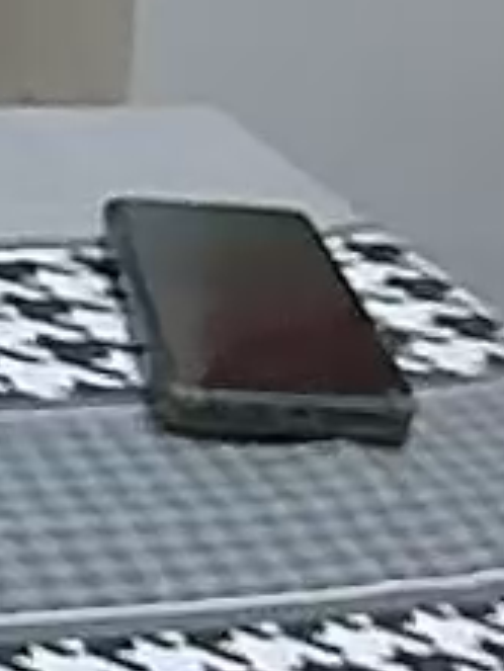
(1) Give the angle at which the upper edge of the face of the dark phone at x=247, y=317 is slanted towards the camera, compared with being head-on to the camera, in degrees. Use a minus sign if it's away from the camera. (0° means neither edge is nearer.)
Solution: -69
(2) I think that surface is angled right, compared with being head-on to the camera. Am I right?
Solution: Yep
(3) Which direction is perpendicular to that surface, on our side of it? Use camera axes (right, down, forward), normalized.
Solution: (0.13, -0.92, -0.36)
